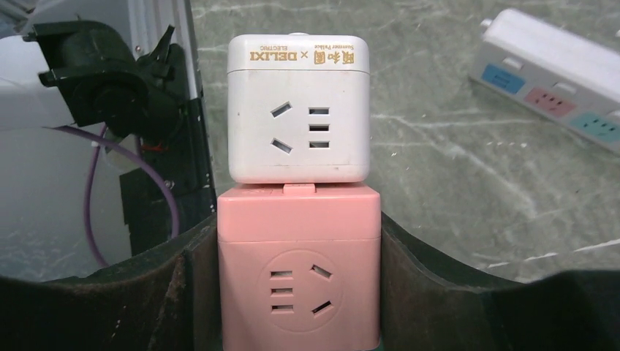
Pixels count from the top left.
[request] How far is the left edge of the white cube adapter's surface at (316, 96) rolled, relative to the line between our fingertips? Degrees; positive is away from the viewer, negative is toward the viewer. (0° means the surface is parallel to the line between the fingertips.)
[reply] -3
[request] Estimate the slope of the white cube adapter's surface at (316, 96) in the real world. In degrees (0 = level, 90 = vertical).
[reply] 21 degrees
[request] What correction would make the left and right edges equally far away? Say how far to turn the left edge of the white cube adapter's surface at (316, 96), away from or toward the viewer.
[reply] turn it away from the viewer by 3 degrees
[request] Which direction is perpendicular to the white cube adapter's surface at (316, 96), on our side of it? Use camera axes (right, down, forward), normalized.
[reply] x=0.03, y=0.03, z=-1.00
